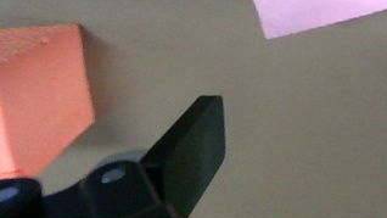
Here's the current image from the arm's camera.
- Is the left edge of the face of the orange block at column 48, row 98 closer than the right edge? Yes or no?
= yes
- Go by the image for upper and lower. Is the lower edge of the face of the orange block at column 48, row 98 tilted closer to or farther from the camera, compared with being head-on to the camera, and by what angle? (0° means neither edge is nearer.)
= farther by 3 degrees
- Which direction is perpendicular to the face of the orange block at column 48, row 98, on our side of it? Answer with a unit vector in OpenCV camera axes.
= (0.91, 0.01, -0.40)
